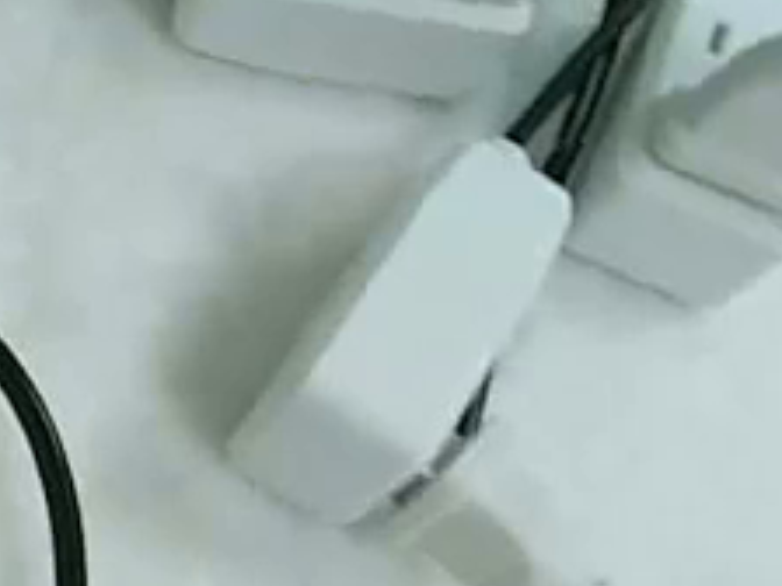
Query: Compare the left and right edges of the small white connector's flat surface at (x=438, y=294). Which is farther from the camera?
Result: right
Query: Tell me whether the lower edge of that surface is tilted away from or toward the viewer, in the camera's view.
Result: toward
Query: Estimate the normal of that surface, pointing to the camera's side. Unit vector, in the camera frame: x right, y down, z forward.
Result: [0.39, -0.40, -0.83]
